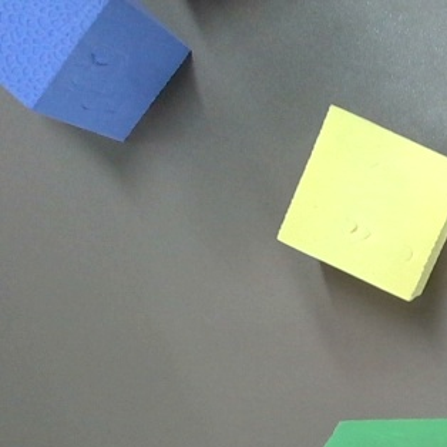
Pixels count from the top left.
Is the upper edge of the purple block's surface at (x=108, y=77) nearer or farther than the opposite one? nearer
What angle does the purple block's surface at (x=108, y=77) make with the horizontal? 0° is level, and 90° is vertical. 89 degrees
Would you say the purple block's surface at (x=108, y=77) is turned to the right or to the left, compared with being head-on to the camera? right
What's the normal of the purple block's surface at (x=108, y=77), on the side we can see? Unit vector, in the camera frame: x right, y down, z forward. [0.69, 0.63, -0.37]
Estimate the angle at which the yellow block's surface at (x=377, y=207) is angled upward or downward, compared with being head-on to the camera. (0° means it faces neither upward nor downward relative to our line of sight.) up by 5 degrees
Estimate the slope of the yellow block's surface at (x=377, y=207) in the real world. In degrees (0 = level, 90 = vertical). 1 degree
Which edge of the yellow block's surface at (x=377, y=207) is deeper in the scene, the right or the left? left
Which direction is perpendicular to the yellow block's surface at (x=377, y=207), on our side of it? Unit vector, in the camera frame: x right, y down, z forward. [-0.41, -0.04, -0.91]
